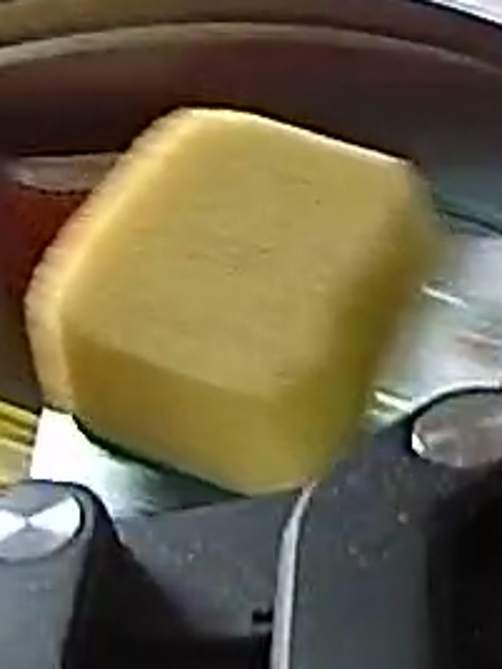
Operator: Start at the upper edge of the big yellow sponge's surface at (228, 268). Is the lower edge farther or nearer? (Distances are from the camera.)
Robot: nearer
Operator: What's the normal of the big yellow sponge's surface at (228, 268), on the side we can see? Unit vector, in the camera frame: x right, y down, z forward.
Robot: x=-0.08, y=-0.68, z=-0.72
